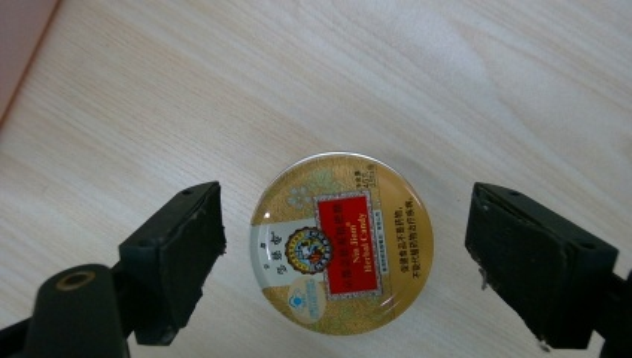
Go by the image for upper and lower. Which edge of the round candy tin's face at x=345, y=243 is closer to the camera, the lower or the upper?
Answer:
upper
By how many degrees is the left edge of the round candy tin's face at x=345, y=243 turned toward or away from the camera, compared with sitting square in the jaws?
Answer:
away by 3°
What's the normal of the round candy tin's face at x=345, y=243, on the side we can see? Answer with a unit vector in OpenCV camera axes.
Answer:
x=-0.04, y=0.08, z=-1.00
